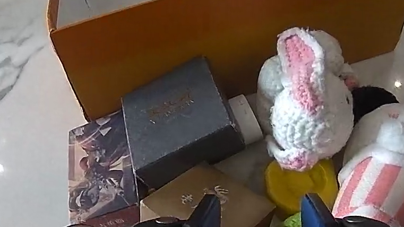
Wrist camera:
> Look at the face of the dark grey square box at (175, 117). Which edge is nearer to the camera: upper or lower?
Lower.
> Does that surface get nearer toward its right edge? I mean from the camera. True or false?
True.
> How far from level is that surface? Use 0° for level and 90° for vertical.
14°.
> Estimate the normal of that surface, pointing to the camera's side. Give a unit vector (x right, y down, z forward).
x=-0.37, y=-0.57, z=-0.73
